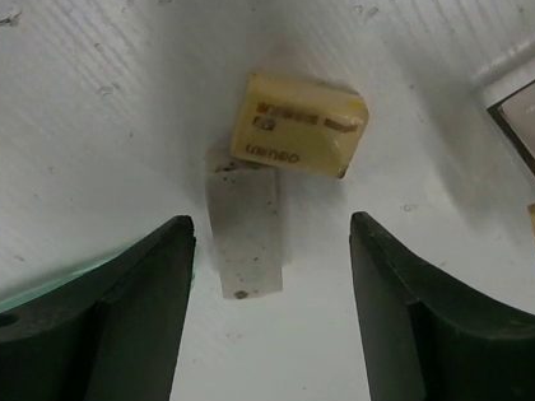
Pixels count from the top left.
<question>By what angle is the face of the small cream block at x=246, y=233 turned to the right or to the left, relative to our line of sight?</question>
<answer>8 degrees right</answer>
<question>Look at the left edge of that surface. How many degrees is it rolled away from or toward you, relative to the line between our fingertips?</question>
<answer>9 degrees toward</answer>
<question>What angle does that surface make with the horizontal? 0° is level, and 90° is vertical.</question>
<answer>6 degrees</answer>
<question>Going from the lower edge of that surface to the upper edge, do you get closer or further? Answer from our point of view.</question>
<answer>closer</answer>
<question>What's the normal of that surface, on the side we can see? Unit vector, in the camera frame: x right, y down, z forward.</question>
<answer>[0.13, 0.65, -0.75]</answer>
